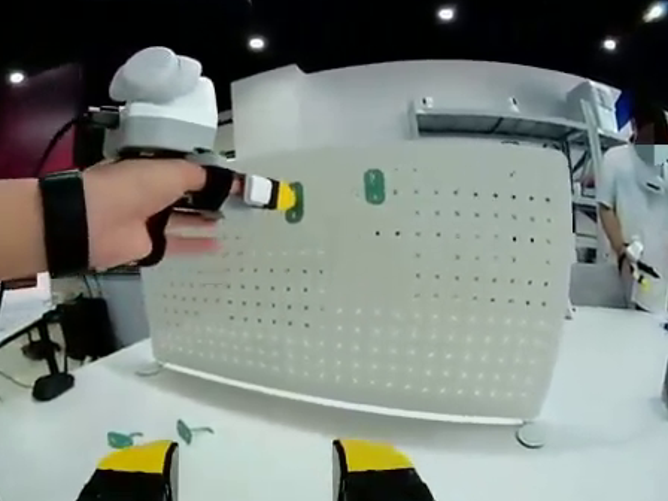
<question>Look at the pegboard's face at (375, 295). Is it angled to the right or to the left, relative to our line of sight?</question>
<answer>to the left</answer>
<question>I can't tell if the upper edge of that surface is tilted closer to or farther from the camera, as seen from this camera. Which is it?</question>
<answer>closer to the camera</answer>
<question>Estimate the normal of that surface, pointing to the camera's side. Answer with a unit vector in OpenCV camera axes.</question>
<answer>(-0.27, 0.10, -0.96)</answer>
